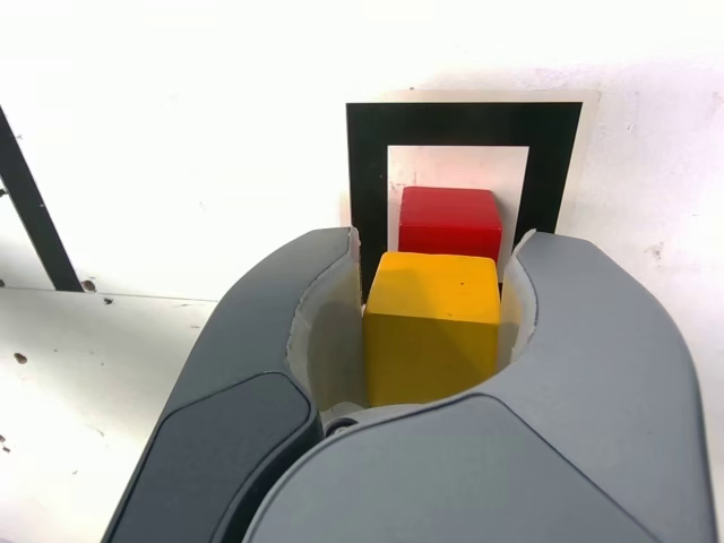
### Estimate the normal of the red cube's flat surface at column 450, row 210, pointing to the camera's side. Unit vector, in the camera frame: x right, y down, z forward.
(0.00, -0.84, -0.55)

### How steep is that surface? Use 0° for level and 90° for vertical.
88 degrees

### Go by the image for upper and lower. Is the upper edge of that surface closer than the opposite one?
no

